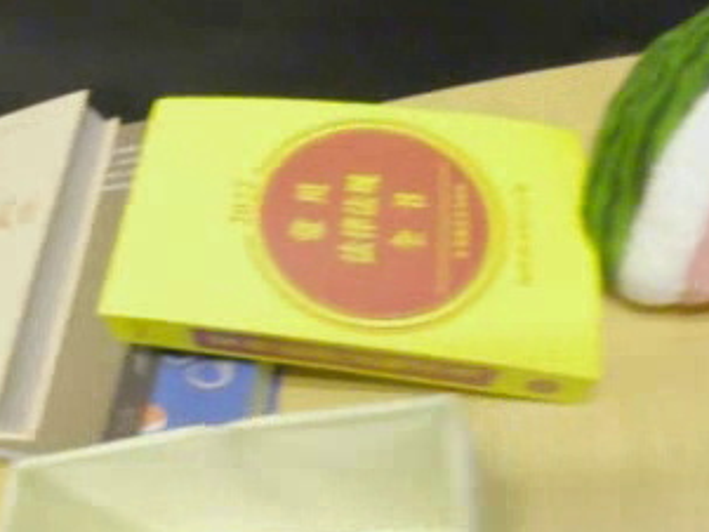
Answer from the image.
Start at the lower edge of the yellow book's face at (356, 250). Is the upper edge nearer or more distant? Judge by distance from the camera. more distant
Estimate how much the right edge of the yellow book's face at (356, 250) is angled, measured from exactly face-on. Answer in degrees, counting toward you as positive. -3
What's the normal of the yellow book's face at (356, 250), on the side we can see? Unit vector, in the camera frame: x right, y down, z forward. (0.05, -0.47, -0.88)
